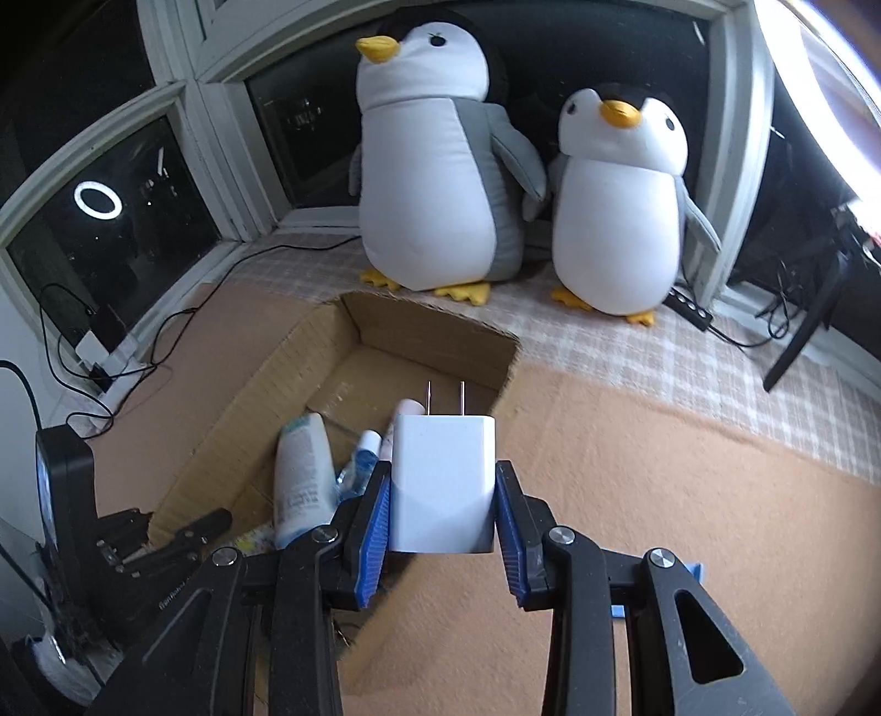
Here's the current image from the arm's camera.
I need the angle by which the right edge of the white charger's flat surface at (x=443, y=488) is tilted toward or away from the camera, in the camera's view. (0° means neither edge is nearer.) 1° toward
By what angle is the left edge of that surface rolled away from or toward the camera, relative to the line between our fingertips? 1° away
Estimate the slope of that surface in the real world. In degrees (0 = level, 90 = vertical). 20°
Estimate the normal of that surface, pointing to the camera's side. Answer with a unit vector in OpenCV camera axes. [-0.03, -0.38, -0.93]
